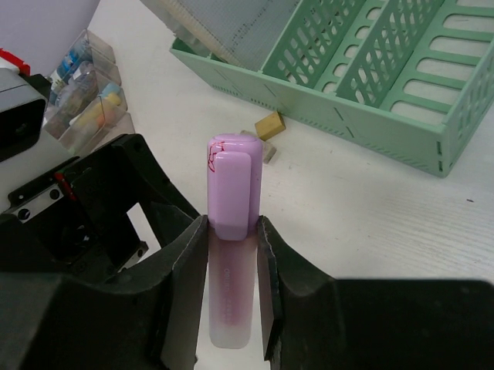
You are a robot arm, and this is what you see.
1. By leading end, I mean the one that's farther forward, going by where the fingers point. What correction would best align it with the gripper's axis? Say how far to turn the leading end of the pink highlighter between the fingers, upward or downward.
Turn it 63° downward.
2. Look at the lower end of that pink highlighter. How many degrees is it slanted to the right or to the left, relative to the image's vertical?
1° to the left.
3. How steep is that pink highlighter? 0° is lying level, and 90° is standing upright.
33°.
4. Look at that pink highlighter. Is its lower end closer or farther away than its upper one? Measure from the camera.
Farther away.
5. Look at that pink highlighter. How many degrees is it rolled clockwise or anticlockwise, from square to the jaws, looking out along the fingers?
2° clockwise.
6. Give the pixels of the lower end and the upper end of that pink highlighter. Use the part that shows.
[230, 348] and [233, 134]
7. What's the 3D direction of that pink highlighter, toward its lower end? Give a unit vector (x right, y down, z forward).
[-0.03, 0.92, 0.40]
